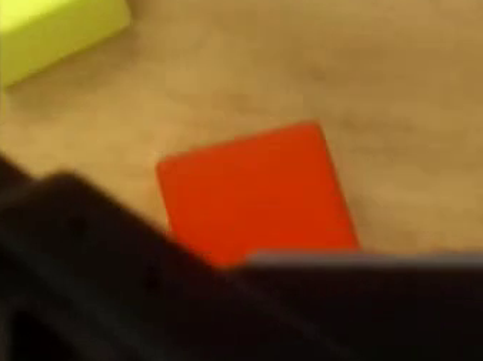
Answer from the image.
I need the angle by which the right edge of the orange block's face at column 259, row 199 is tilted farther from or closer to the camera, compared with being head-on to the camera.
2 degrees farther
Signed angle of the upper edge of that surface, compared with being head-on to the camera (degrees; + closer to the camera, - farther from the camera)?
-3
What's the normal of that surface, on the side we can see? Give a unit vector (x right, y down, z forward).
(0.02, -0.06, -1.00)
